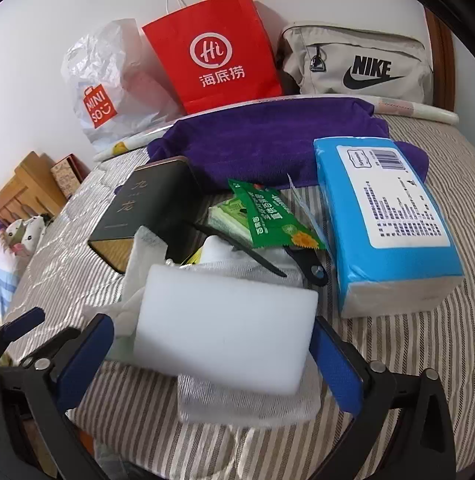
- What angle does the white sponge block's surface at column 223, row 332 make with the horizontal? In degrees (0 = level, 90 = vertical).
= 23°
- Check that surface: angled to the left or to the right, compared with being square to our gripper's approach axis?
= To the left
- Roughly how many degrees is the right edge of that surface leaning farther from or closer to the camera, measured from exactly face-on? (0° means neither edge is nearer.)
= 11° closer to the camera
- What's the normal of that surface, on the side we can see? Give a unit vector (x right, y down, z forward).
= x=-0.13, y=-0.28, z=-0.95
